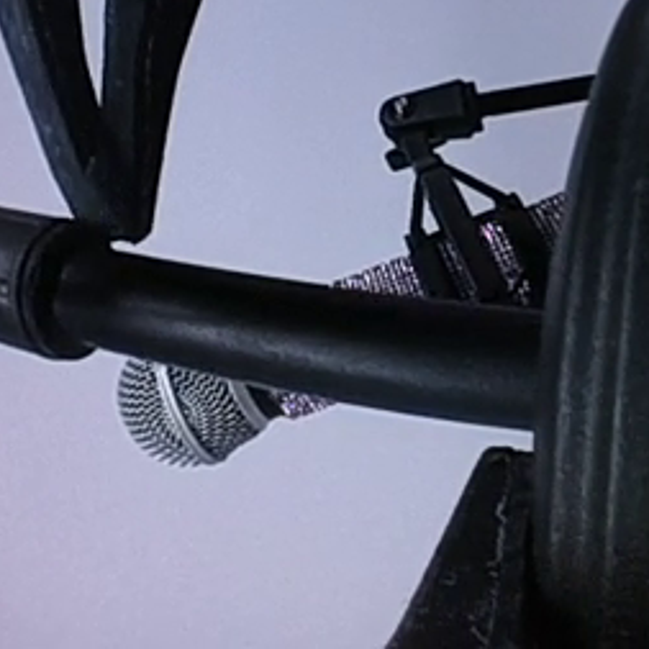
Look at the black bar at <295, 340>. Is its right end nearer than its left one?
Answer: Yes
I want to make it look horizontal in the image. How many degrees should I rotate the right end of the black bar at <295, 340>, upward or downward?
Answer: Turn it upward by 11°
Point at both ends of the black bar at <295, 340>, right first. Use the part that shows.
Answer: <537, 379> and <56, 284>
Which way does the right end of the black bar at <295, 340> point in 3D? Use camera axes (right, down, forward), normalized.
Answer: x=0.89, y=0.15, z=-0.44
